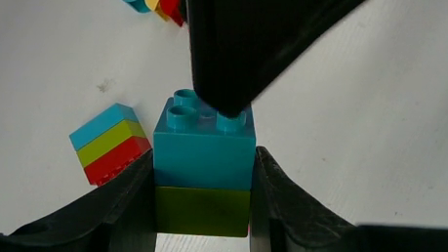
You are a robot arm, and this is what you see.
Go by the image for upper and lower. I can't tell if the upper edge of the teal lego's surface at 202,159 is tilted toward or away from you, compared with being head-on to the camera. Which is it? Toward
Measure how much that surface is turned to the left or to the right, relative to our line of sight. 4° left
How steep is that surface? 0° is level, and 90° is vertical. 36°
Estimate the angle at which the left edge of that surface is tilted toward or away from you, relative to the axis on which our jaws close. 2° away
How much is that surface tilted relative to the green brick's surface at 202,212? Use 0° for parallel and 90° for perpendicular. 2°
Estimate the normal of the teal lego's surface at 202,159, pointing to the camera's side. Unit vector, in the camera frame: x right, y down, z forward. [-0.02, 0.44, -0.90]
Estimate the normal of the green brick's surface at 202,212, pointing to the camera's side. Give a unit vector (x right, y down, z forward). [0.02, 0.42, -0.91]
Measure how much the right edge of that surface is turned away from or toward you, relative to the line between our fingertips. 0°
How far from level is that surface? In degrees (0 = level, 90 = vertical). 36°
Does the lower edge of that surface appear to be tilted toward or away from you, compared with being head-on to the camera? Away
